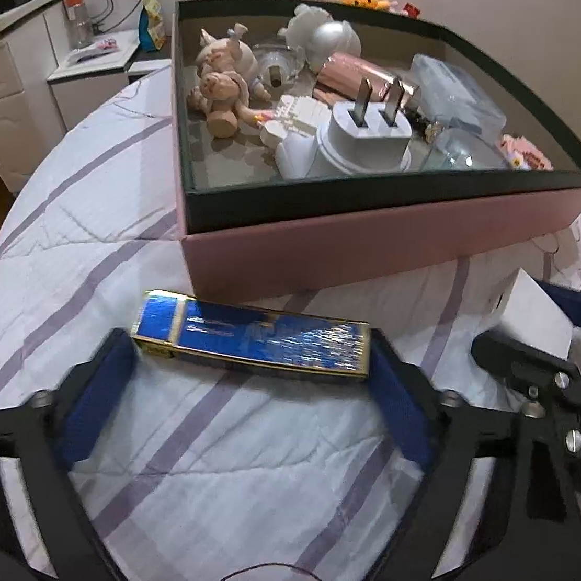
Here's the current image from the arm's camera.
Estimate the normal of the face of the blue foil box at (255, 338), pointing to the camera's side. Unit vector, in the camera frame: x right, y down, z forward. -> (0.16, -0.48, -0.87)
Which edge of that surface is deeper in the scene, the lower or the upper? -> upper
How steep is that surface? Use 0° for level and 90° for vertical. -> 0°
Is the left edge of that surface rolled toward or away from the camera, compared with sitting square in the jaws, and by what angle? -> toward by 1°
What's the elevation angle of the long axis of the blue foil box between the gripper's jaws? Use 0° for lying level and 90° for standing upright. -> 0°
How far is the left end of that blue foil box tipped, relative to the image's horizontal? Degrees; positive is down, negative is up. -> -11
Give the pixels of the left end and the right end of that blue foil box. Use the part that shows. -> (134, 315) and (369, 359)
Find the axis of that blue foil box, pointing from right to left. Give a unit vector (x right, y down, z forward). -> (-0.98, -0.18, -0.08)
